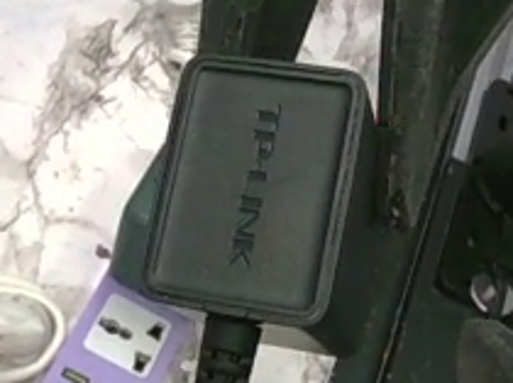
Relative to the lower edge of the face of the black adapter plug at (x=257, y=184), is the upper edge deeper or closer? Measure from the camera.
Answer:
deeper
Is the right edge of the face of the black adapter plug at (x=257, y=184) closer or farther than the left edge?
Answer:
closer
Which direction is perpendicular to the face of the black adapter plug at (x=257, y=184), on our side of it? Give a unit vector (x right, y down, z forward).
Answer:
x=-0.16, y=-0.27, z=-0.95
